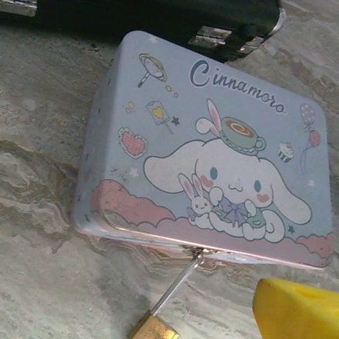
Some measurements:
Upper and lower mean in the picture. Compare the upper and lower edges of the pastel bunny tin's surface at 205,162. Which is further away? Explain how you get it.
Normal (right, down, forward): (0.51, -0.26, -0.82)
Result: The upper edge
